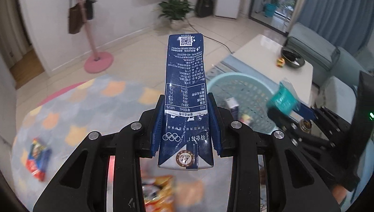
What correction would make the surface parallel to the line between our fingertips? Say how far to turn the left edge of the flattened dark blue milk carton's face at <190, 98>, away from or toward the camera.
turn it toward the camera by 5 degrees
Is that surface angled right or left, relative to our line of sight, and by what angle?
left by 3 degrees
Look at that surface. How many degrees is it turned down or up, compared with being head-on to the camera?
up by 24 degrees
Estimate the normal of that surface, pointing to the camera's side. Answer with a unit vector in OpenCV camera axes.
[-0.07, -0.36, -0.93]
